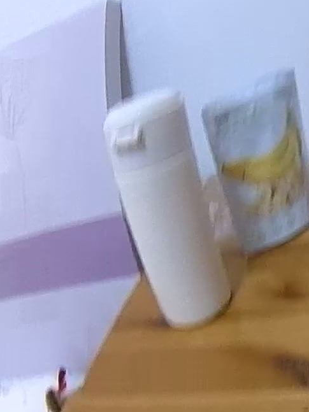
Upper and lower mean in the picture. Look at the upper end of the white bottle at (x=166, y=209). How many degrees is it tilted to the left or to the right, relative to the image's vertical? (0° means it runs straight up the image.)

17 degrees left

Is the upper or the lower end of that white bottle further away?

lower

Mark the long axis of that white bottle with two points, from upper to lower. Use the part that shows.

(x=138, y=95) and (x=205, y=321)

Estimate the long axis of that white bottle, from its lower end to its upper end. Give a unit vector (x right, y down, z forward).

x=-0.32, y=-0.87, z=-0.37

